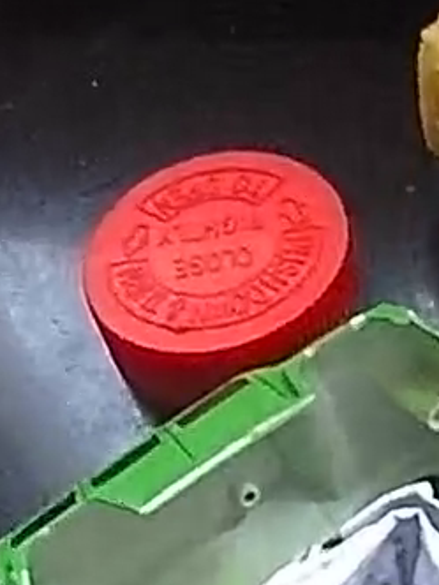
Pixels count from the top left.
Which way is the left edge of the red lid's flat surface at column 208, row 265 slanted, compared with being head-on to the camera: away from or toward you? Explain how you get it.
Normal (right, down, forward): (-0.21, -0.62, -0.75)
Result: Away.

